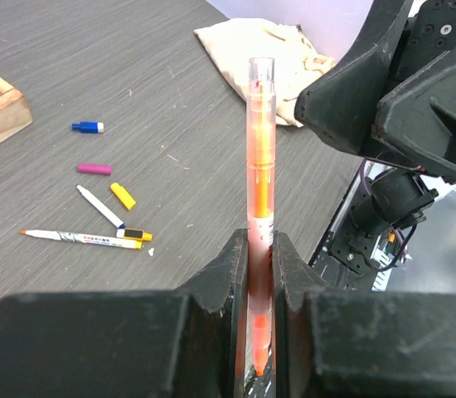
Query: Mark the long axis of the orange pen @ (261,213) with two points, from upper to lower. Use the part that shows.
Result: (260,58) and (261,375)
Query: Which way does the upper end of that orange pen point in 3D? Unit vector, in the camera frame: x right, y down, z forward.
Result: (-0.04, -0.94, -0.34)
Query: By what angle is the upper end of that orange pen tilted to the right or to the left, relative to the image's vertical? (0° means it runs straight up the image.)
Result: 0 degrees.
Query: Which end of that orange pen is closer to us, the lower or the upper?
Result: The upper end.
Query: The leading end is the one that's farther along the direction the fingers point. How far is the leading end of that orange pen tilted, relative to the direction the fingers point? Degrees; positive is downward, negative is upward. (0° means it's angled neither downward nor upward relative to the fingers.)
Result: -60
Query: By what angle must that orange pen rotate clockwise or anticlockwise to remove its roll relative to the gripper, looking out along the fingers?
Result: Turn it clockwise by 1 degree.
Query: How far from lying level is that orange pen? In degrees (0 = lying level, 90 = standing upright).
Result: 45 degrees.
